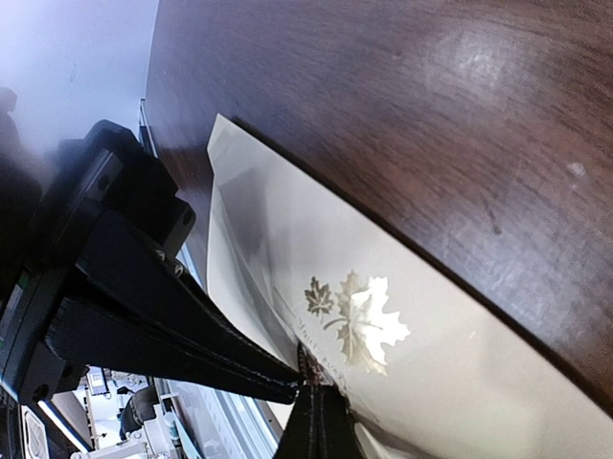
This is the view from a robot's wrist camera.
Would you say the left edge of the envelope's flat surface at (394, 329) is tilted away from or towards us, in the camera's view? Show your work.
Normal (right, down, forward): (-0.82, 0.07, -0.57)
Result: away
